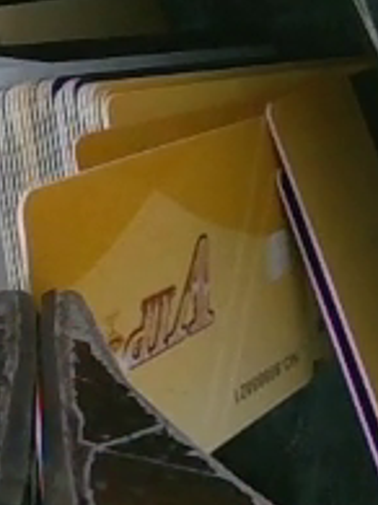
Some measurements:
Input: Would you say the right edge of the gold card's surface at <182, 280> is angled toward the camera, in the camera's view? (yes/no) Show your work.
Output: Normal (right, down, forward): (0.75, -0.06, -0.65)
Result: no
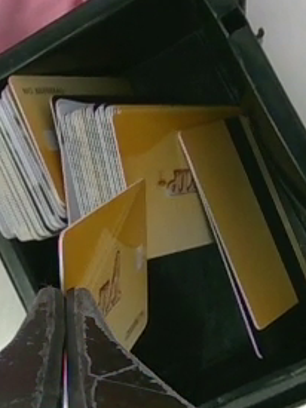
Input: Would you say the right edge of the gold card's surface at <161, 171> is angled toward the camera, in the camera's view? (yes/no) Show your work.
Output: Normal (right, down, forward): (0.69, -0.22, -0.69)
Result: no
